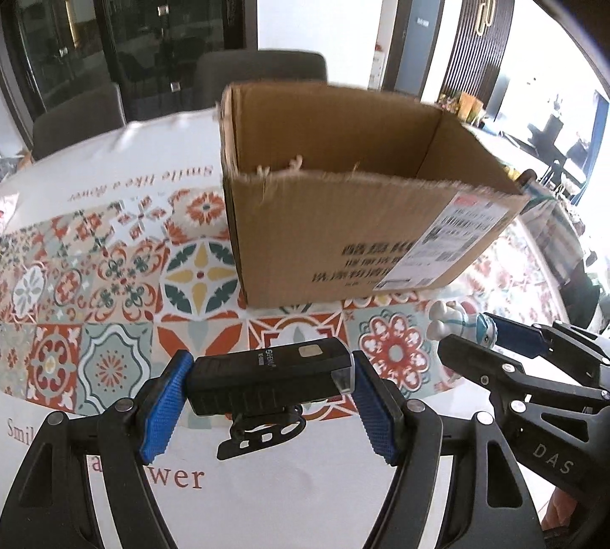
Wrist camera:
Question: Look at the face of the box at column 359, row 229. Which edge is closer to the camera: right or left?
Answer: Left.

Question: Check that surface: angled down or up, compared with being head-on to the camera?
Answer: Down.

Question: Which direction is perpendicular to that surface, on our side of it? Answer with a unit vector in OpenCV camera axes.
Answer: x=0.16, y=0.86, z=-0.48

